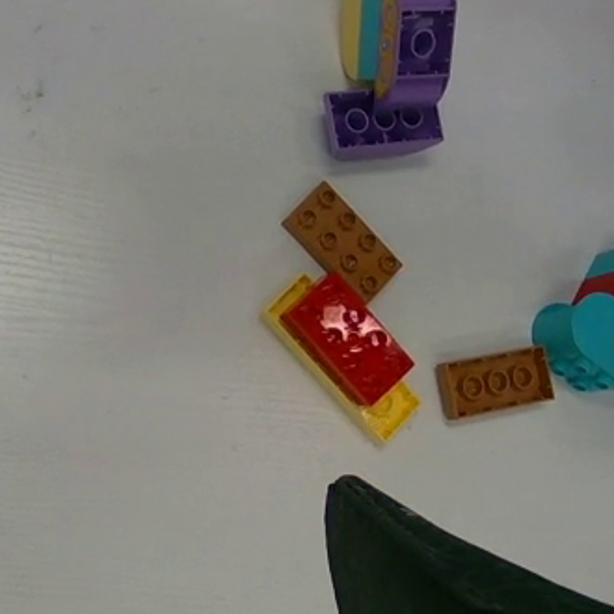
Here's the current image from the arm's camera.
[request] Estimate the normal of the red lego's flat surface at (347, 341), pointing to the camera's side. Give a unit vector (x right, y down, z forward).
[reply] x=0.27, y=-0.11, z=-0.96
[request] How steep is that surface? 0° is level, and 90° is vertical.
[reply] 9°
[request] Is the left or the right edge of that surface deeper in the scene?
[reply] The right edge
